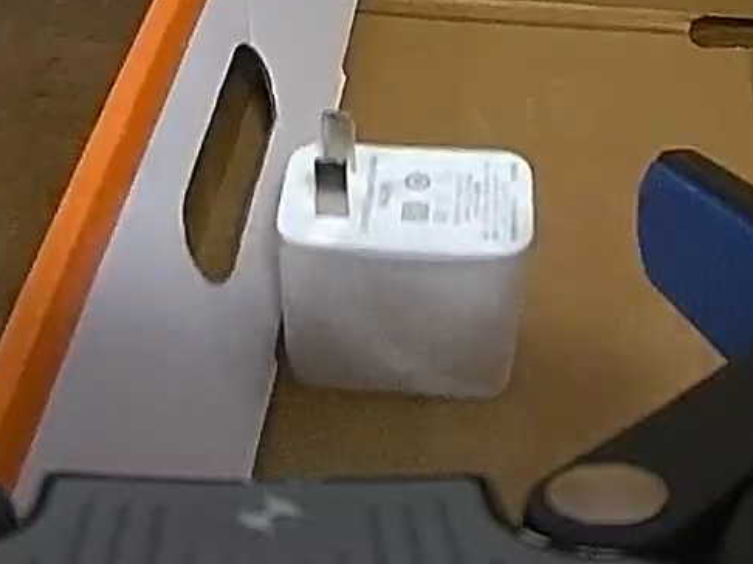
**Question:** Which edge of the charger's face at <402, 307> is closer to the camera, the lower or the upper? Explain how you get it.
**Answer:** Normal (right, down, forward): x=-0.10, y=0.77, z=-0.63
Result: The upper edge.

